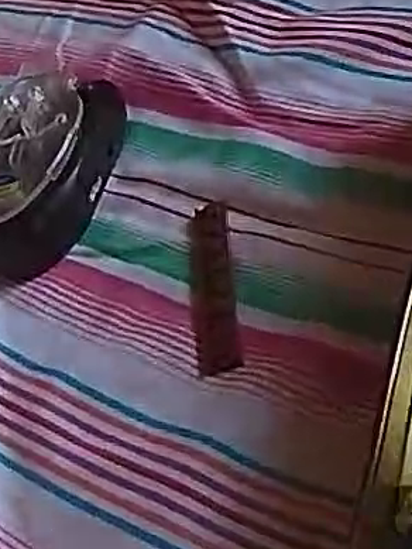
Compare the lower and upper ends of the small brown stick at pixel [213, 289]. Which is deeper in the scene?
upper
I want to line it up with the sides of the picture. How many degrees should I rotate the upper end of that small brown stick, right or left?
turn it right by 5°
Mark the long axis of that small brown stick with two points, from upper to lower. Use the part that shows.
[207, 202] and [221, 375]
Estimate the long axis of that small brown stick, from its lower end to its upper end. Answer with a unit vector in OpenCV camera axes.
[-0.04, -0.74, 0.67]
